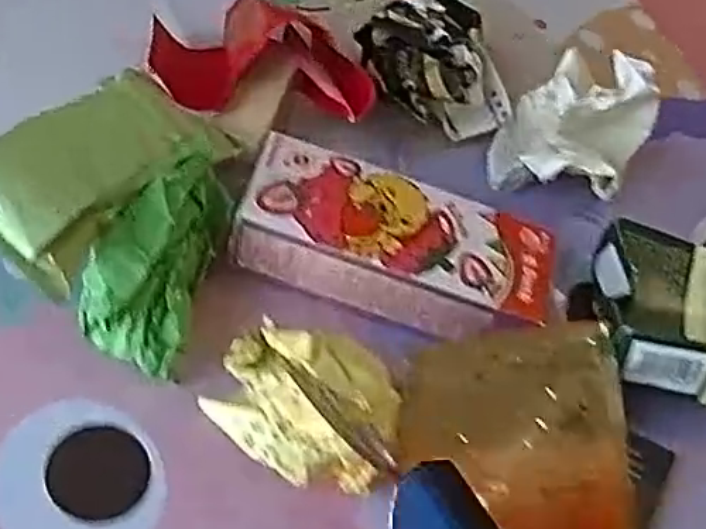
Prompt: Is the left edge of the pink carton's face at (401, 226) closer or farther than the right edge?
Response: closer

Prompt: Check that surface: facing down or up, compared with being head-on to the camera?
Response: up

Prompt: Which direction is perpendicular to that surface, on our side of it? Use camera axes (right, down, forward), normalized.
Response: (0.24, -0.54, -0.80)

